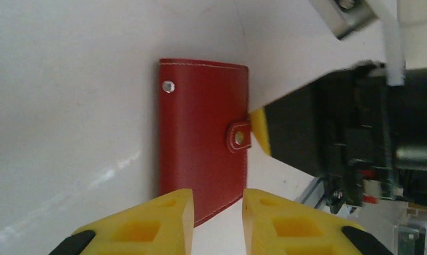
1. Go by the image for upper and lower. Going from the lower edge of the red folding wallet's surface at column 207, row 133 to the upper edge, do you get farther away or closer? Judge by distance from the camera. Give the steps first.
Normal (right, down, forward): x=0.68, y=0.15, z=-0.72
Result: Closer.
